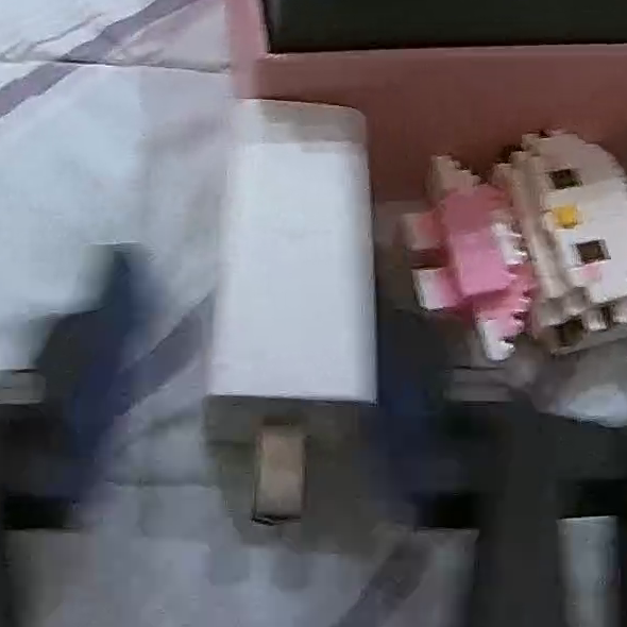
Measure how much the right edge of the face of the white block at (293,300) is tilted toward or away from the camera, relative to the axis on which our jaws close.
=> 0°
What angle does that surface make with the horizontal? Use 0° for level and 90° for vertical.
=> 6°
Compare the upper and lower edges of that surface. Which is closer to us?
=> the lower edge
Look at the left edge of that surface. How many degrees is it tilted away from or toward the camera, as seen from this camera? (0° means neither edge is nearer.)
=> toward the camera by 6°
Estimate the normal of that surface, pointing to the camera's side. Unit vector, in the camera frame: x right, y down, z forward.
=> (0.11, -0.45, -0.88)
